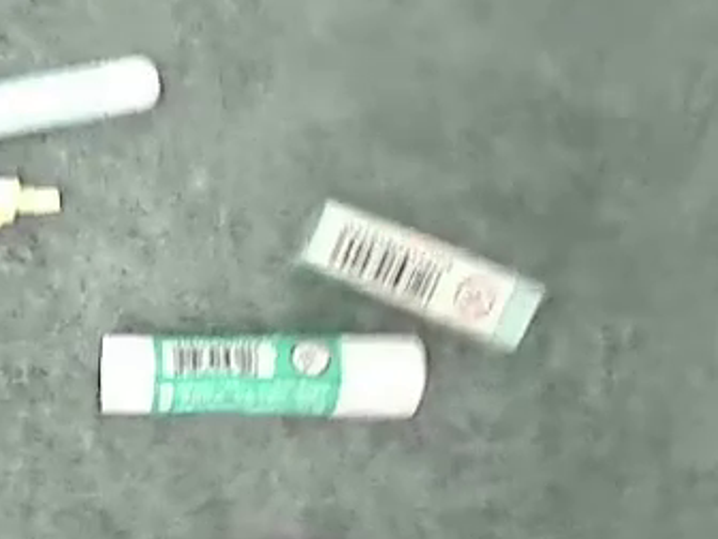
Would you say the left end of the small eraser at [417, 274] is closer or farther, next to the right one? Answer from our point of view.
closer
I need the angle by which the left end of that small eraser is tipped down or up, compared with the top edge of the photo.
up by 22 deg
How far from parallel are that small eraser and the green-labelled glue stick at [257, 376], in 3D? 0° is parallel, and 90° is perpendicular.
22 deg
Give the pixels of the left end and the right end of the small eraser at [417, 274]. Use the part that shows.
[310, 230] and [532, 321]
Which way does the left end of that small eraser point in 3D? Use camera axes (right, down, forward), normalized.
x=-0.89, y=-0.40, z=-0.23
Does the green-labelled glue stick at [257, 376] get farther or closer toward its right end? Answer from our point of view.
farther
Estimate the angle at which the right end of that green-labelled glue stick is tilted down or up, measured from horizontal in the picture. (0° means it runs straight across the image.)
0 deg
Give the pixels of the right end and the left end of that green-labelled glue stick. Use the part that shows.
[428, 377] and [99, 376]
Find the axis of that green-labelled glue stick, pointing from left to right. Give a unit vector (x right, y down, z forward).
x=0.95, y=0.04, z=0.31
